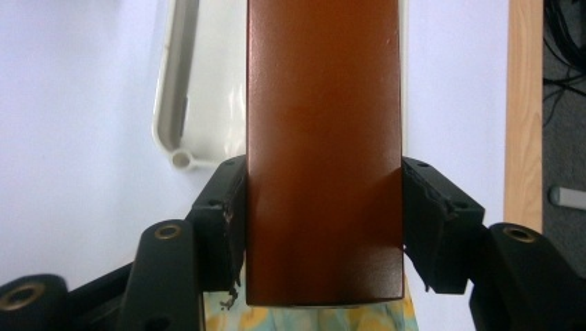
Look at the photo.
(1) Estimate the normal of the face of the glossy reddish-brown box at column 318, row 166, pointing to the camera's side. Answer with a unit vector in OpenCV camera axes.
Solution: x=0.01, y=-0.07, z=-1.00
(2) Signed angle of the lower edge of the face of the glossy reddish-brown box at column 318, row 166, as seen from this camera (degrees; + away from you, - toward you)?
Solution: -4
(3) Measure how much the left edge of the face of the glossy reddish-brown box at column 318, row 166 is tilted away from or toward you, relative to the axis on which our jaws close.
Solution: 0 degrees.
